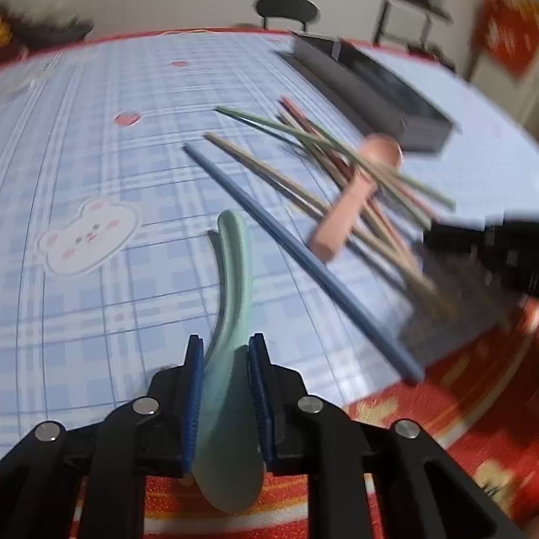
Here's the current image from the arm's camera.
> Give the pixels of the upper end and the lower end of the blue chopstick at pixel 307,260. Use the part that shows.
185,145 and 419,383
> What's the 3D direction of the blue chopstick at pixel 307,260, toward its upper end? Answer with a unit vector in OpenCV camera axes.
(-0.64, -0.69, 0.33)
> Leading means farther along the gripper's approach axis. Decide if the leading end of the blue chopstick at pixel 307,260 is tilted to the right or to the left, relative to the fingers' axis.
Left.
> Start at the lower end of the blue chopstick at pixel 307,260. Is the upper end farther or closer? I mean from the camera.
Farther.
